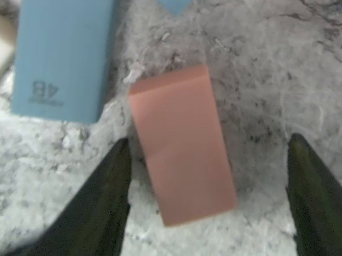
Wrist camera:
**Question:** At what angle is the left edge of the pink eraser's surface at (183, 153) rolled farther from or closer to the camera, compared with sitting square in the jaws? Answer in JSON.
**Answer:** {"direction": "closer", "degrees": 3}

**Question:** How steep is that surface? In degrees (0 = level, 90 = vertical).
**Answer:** 3 deg

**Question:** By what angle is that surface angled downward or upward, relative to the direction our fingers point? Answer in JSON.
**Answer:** {"direction": "up", "degrees": 19}

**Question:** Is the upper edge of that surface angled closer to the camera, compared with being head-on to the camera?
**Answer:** yes

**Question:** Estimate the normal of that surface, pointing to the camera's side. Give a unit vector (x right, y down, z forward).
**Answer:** x=-0.08, y=0.52, z=-0.85

